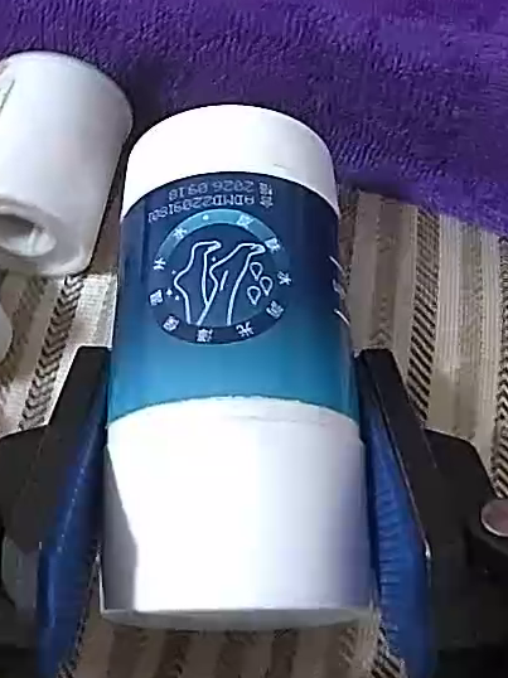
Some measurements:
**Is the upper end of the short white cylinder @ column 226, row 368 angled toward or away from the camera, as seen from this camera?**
away

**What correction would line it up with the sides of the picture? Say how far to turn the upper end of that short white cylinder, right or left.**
turn it 1° right

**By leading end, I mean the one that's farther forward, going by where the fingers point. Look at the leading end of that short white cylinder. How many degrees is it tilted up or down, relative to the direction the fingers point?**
40° up

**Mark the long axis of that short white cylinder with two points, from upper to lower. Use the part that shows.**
column 223, row 106 and column 230, row 628

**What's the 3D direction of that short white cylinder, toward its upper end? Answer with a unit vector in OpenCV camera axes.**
x=-0.03, y=-0.92, z=0.38

